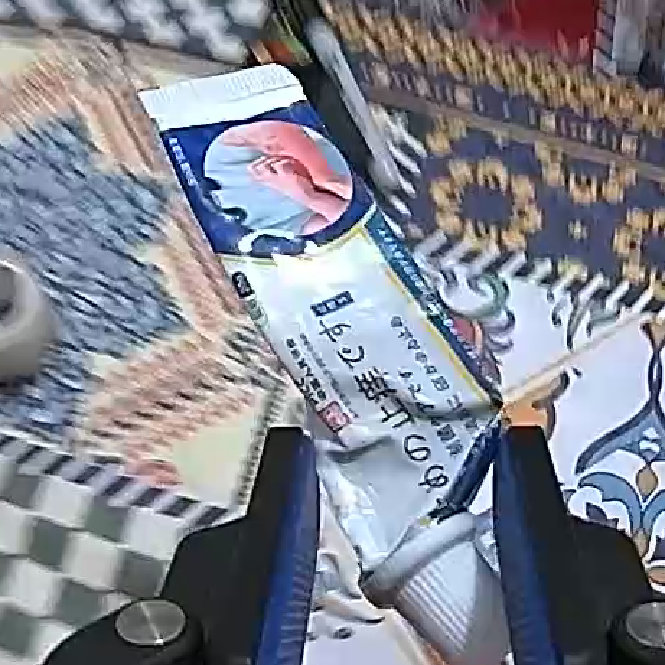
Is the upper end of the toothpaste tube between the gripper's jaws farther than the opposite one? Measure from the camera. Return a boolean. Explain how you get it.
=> Ends: upper (x=206, y=60); lower (x=459, y=520)
Axis, lower to upper (right, down, forward): x=-0.45, y=-0.83, z=0.34
Result: True
